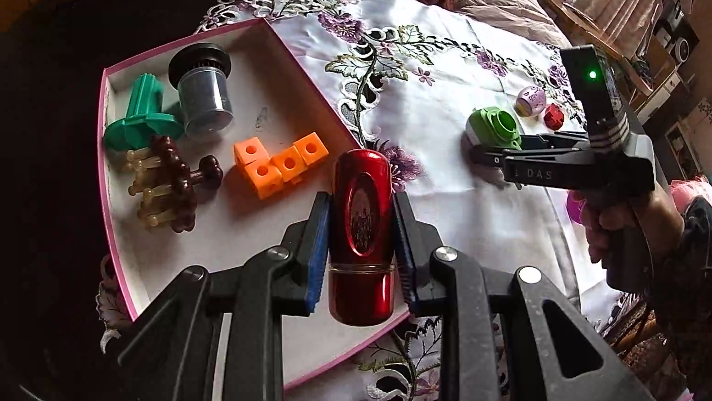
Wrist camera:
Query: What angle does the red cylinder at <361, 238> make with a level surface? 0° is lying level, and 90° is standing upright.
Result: 17 degrees
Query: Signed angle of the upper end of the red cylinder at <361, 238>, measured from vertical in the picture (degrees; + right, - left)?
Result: 2
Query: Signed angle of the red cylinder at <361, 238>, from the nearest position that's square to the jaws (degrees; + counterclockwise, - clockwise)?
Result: -2
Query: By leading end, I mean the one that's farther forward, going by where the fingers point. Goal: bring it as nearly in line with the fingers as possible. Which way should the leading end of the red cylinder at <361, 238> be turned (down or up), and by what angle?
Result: turn it down by 53 degrees
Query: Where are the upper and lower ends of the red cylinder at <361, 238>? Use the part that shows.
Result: <364, 149> and <358, 325>
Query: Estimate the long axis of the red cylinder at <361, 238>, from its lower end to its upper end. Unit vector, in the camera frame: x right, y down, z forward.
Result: [0.03, -0.99, 0.11]
